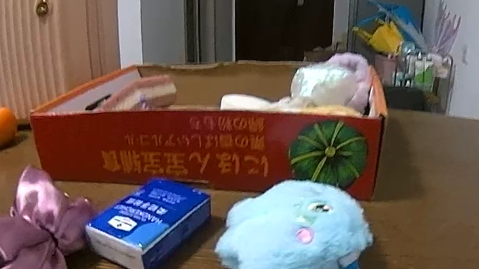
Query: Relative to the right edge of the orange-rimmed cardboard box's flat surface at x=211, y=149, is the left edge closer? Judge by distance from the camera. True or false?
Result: false
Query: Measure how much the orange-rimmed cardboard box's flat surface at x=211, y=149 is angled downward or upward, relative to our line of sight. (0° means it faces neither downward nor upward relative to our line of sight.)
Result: down by 26 degrees
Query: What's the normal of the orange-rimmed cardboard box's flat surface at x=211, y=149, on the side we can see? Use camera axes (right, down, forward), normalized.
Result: (-0.25, 0.38, -0.89)
